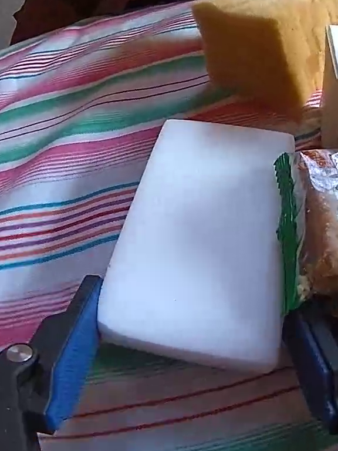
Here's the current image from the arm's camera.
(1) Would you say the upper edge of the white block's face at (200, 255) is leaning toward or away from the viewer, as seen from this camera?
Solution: Away
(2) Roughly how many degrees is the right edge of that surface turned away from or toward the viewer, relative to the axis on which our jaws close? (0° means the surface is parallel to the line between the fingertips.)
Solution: Toward by 4°
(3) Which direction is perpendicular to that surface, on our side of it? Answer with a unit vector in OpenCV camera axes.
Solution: x=-0.11, y=-0.55, z=-0.83
